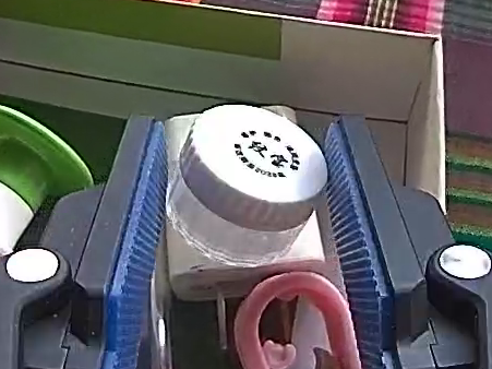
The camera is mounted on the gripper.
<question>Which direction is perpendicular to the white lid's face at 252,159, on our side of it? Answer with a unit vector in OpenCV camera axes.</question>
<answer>(0.24, -0.61, -0.75)</answer>
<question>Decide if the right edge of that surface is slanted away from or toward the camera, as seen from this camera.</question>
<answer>Away from the camera.</answer>
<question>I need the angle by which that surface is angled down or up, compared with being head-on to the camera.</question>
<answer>42 degrees up.</answer>
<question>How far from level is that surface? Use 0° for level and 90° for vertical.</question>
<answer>17 degrees.</answer>
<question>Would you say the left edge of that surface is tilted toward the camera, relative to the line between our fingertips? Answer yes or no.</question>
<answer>Yes.</answer>
